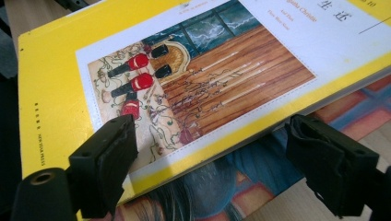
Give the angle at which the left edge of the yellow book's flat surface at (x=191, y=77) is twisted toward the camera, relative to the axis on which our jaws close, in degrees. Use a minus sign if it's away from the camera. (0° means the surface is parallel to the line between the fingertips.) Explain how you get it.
Normal (right, down, forward): (-0.10, -0.43, -0.90)
Line between the fingertips: (1.00, 0.01, 0.01)
Result: -7
